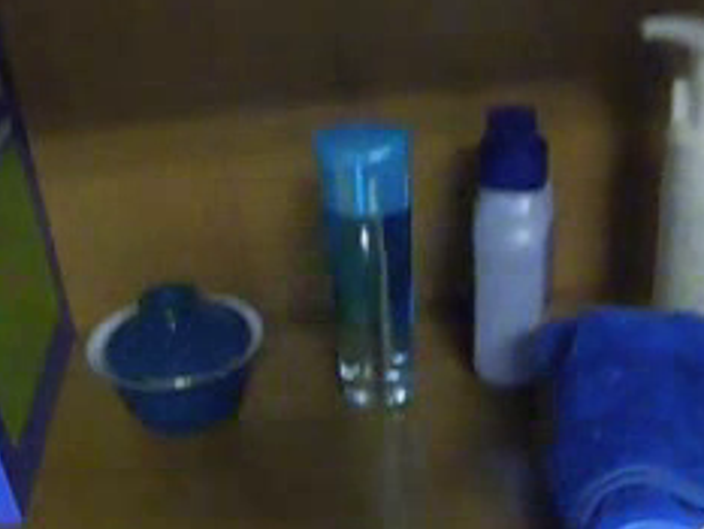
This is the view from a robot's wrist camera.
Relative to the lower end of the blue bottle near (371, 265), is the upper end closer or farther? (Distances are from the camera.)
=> closer
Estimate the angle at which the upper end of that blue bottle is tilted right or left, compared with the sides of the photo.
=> 3 degrees left
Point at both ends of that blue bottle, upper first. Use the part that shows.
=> (361, 124) and (377, 406)
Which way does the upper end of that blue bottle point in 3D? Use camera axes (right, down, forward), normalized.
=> [-0.05, -0.85, -0.52]
